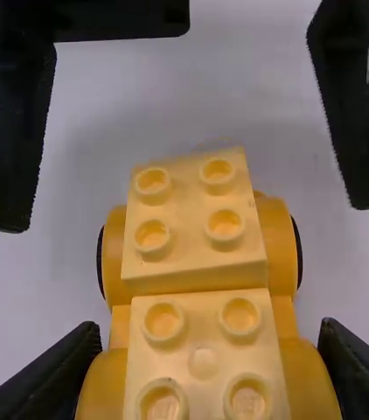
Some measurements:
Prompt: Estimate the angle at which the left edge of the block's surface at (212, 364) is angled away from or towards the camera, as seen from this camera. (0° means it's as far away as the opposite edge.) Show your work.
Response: Normal (right, down, forward): (-0.11, -0.61, -0.79)
Result: 3° away from the camera

